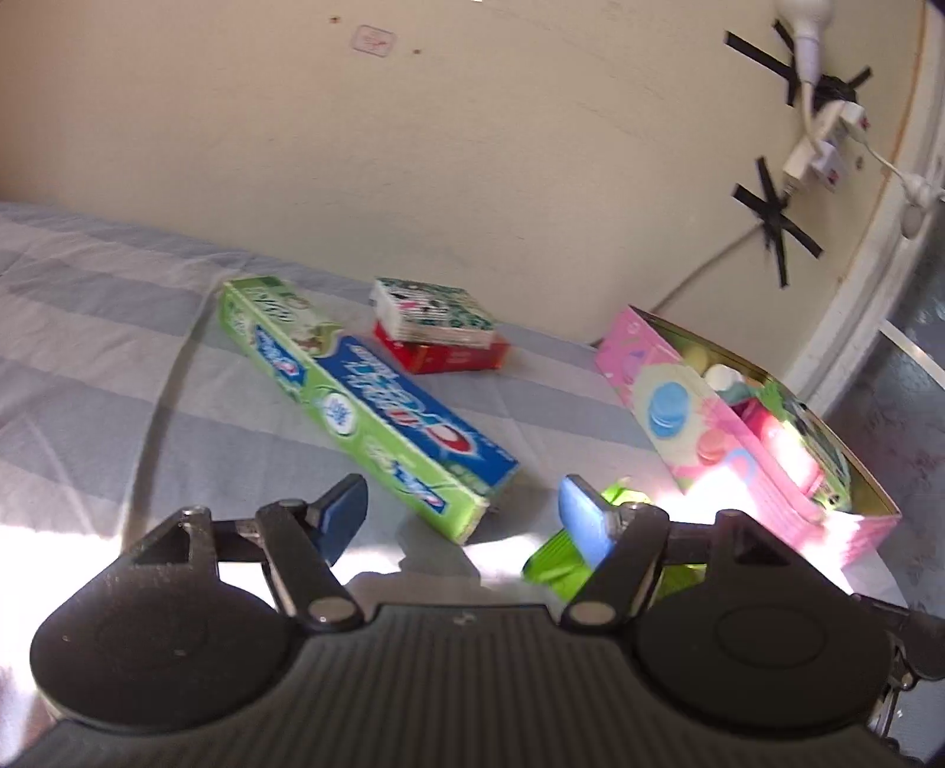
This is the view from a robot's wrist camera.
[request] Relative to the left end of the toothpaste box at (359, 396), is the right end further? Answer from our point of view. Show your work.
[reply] Ends: right (494, 509); left (230, 278)
Axis, left to right (right, down, forward): x=0.76, y=0.55, z=-0.33
Result: No
